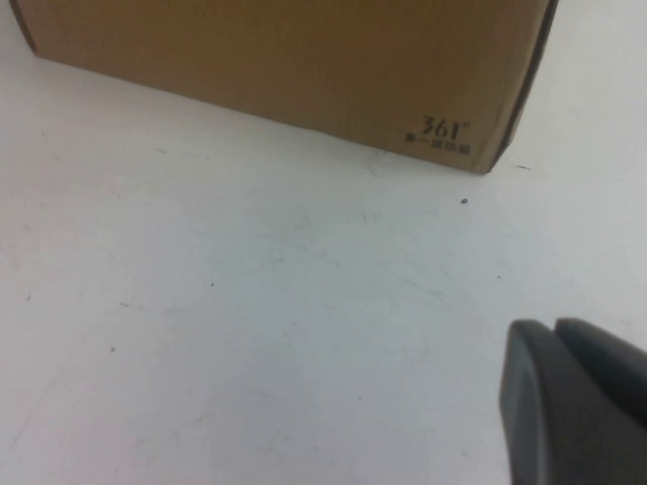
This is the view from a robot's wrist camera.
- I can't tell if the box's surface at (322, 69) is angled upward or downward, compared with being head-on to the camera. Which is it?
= Down
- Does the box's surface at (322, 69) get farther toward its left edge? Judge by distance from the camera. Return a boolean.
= True
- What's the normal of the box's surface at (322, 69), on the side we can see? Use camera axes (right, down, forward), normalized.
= (-0.34, 0.76, -0.55)
